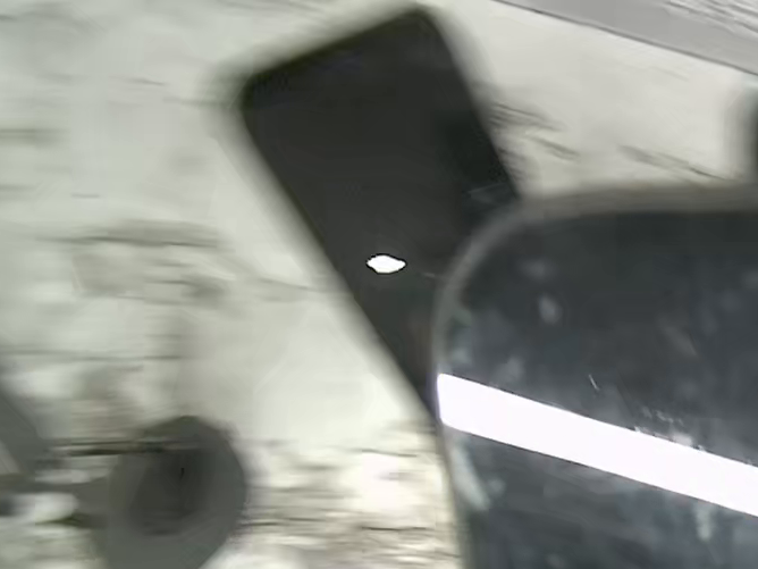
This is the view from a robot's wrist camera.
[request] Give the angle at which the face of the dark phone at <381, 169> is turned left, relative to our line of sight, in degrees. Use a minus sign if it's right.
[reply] 11
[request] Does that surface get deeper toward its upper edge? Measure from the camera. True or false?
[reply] false
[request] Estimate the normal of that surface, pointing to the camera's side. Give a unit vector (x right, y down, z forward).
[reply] (-0.20, 0.28, -0.94)
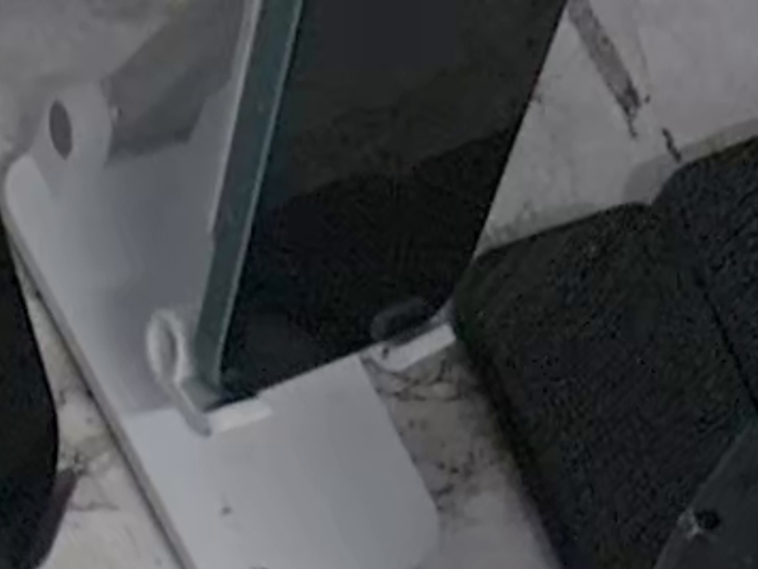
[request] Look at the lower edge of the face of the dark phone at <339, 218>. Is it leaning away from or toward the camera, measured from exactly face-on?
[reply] away
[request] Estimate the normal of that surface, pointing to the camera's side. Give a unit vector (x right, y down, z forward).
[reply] (0.64, 0.56, -0.53)
